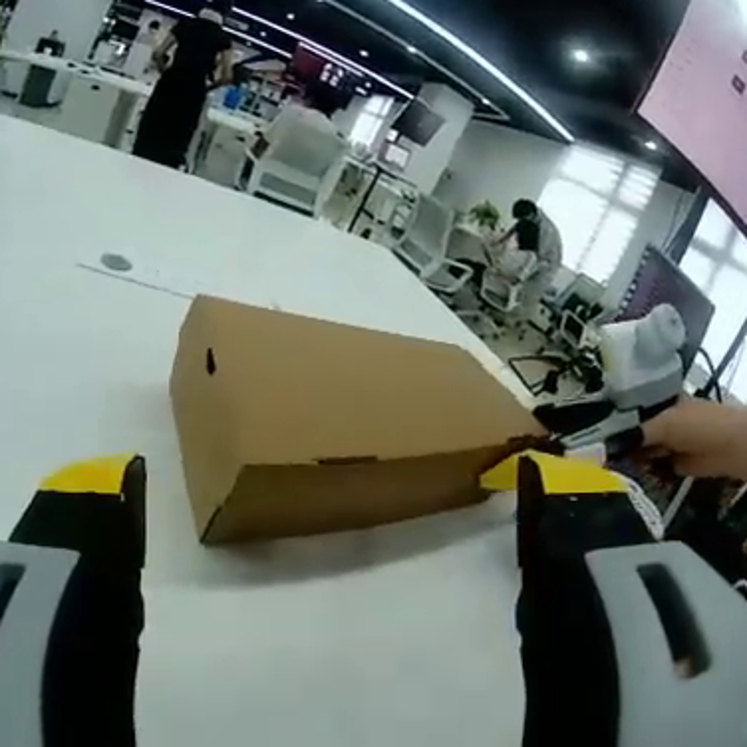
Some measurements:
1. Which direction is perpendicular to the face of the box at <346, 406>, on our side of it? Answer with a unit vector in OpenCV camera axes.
(0.43, -0.77, -0.47)
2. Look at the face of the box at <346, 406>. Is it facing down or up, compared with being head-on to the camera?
Up
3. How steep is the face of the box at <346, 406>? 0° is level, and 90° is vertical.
2°
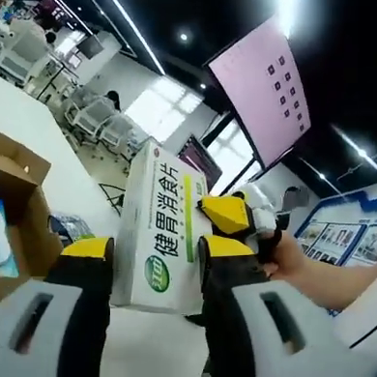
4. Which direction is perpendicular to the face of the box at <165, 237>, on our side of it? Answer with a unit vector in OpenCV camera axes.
(0.72, -0.43, -0.55)
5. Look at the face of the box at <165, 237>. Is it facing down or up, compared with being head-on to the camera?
Up
